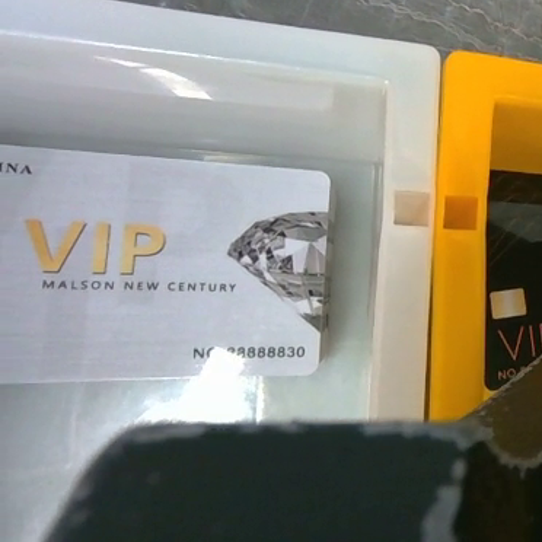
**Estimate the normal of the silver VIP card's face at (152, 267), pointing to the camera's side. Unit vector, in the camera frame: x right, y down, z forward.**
x=-0.17, y=0.03, z=-0.98

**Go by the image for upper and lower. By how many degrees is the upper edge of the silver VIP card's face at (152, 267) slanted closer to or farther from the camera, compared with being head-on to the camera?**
1 degree closer

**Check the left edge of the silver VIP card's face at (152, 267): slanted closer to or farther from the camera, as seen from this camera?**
Farther

